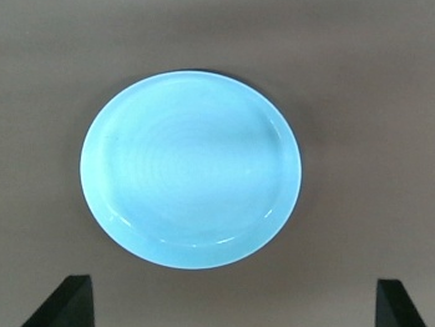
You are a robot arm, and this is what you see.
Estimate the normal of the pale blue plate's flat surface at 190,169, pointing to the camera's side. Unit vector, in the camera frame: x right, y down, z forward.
x=-0.03, y=0.41, z=-0.91

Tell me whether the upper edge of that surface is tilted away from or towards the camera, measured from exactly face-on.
Towards the camera

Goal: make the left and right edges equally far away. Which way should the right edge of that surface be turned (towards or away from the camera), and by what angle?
Turn it away from the camera by 5°

